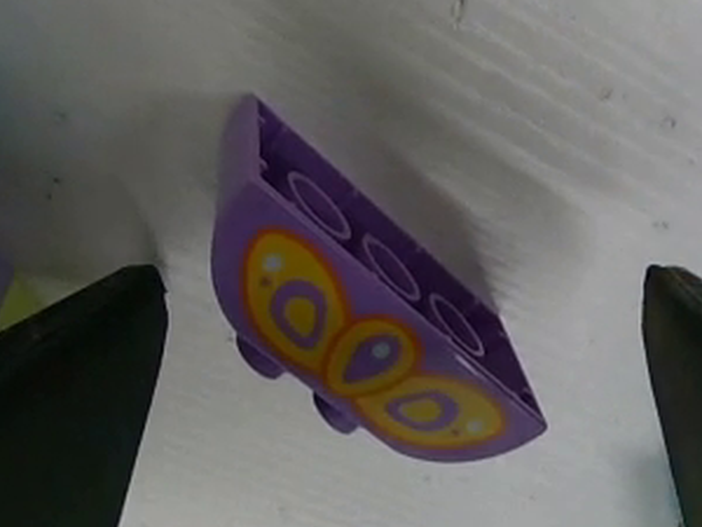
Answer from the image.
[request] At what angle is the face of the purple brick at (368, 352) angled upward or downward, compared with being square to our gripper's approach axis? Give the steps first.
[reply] Normal (right, down, forward): x=0.09, y=0.50, z=-0.86
Fingers: x=0.05, y=-0.83, z=0.56
Result: up by 25°
